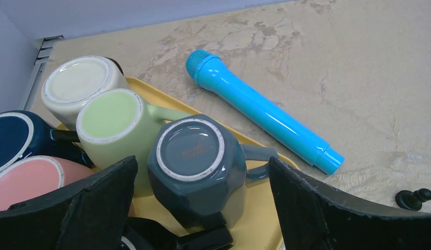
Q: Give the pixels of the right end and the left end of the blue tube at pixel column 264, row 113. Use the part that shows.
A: column 337, row 169 and column 198, row 62
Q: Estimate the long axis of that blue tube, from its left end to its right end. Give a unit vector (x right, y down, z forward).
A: [0.69, 0.61, -0.38]
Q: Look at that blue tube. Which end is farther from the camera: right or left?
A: left
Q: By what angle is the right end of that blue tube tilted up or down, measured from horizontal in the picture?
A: 38 deg down
